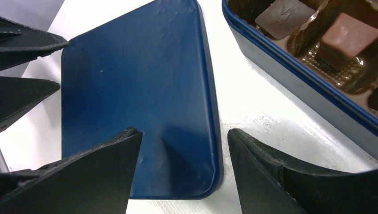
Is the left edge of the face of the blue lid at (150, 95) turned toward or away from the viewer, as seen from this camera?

away from the viewer

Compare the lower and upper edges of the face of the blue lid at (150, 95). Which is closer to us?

the lower edge

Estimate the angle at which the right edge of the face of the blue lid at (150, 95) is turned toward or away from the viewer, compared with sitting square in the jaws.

toward the viewer by 25°

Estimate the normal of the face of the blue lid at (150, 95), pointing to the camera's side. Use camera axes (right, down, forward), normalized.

(-0.41, -0.10, -0.90)

